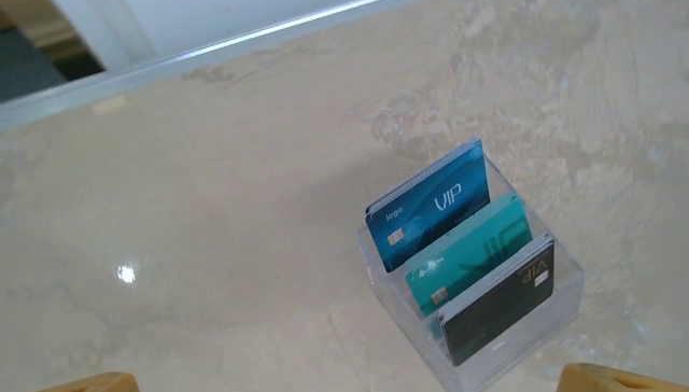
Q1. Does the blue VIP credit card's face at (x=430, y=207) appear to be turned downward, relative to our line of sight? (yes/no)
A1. yes

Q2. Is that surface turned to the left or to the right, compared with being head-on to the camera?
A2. right

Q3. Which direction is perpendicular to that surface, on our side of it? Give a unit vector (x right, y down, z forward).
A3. [0.46, 0.38, -0.80]

